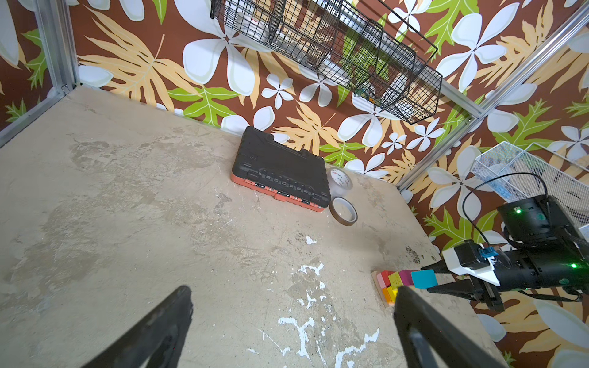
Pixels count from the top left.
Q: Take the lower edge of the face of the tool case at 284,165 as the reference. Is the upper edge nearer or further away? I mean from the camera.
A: Further away
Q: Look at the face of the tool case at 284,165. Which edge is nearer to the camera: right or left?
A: The left edge
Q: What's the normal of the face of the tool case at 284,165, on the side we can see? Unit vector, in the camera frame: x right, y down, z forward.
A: [0.44, -0.66, -0.60]
